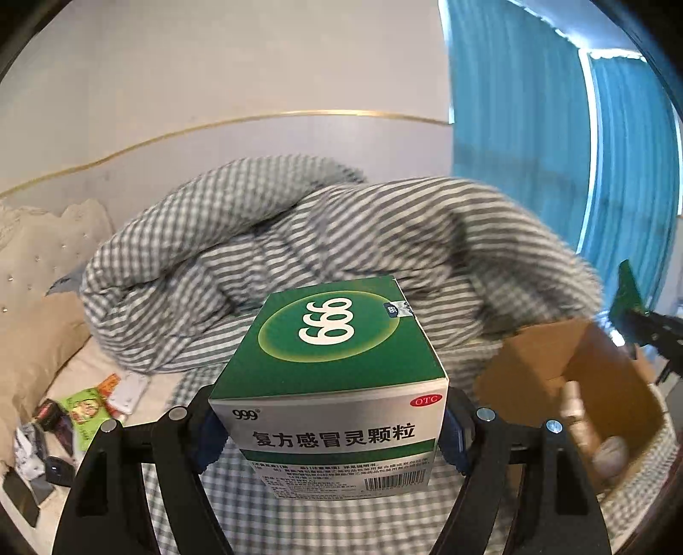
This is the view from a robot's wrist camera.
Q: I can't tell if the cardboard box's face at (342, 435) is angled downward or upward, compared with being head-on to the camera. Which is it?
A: downward
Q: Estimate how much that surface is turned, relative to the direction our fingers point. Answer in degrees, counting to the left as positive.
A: 4
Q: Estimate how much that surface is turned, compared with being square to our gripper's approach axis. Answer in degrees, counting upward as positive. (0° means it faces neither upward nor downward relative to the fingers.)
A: -6
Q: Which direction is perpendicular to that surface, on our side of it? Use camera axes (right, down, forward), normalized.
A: (-0.02, 0.30, -0.95)
